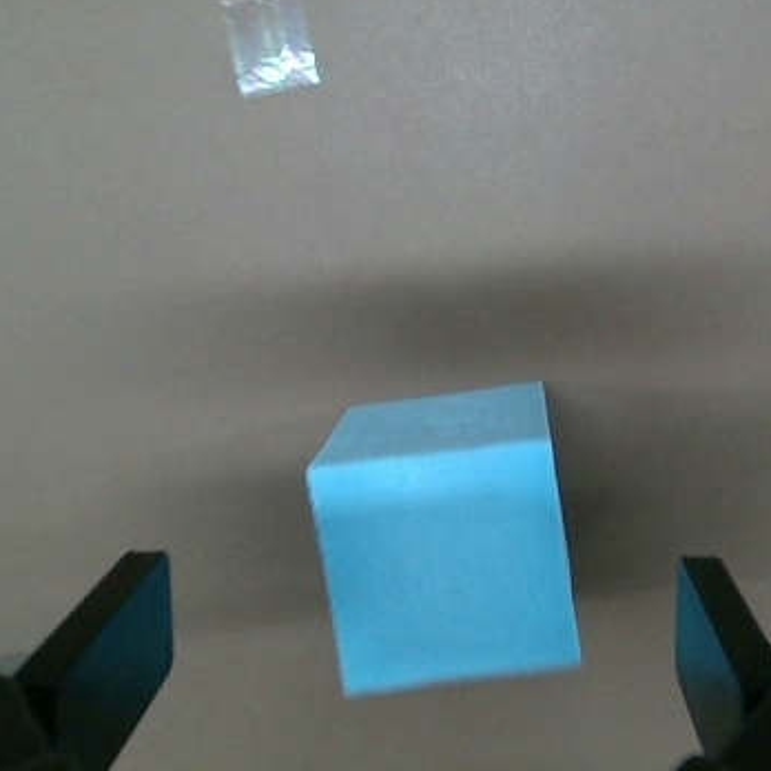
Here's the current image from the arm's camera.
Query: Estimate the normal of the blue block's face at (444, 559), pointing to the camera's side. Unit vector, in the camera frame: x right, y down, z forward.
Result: x=-0.17, y=0.24, z=-0.96
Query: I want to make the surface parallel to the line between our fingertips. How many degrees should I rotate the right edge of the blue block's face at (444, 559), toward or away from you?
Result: turn it away from me by 3°
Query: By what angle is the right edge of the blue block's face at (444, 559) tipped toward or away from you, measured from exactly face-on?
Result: toward by 6°
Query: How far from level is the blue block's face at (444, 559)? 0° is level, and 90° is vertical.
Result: 3°
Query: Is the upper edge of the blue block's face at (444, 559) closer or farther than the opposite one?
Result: closer
